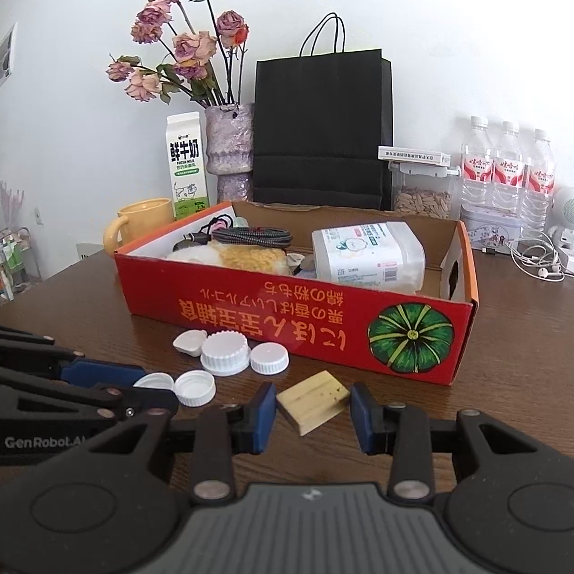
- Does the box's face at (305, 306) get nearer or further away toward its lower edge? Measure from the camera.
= further away
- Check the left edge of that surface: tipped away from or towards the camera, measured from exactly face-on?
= away from the camera
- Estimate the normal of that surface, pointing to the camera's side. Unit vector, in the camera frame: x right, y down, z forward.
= (-0.41, 0.46, -0.79)
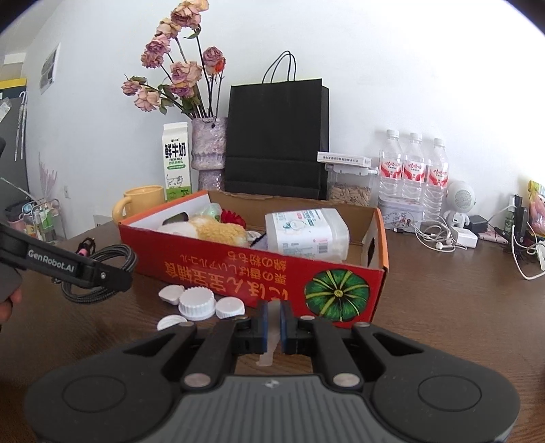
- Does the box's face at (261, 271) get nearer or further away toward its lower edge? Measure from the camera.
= further away
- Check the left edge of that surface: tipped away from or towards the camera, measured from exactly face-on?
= away from the camera
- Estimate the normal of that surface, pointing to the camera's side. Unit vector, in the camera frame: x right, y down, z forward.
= (-0.35, 0.32, -0.88)
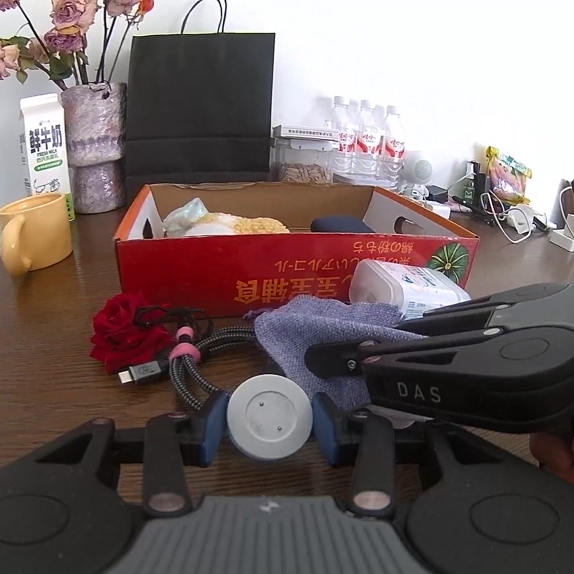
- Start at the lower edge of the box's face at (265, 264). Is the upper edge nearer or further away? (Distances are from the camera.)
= nearer
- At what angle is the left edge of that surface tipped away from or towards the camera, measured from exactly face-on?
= towards the camera by 13°
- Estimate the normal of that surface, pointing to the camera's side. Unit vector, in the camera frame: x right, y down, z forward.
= (0.26, 0.48, -0.84)
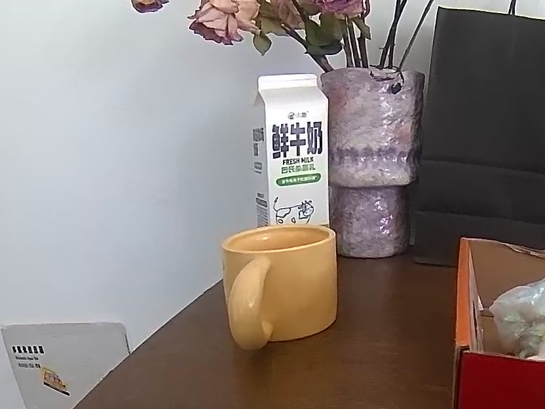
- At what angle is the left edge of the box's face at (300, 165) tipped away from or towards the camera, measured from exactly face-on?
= towards the camera by 17°
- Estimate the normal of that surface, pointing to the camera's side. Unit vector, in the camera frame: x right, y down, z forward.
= (0.25, 0.12, -0.96)
